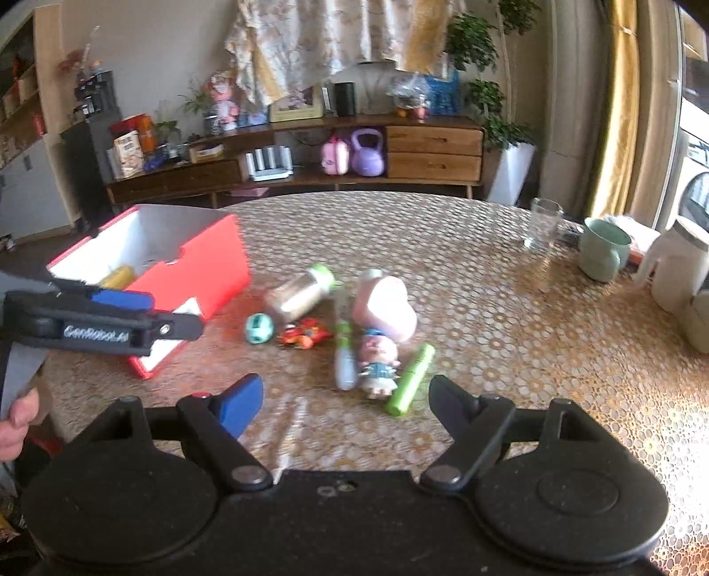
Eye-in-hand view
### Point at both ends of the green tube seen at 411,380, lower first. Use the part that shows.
392,415 and 430,344

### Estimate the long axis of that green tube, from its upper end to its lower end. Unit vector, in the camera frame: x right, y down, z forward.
(-0.49, 0.54, -0.69)

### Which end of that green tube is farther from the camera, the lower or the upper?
the upper end

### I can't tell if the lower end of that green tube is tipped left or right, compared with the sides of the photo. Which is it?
left

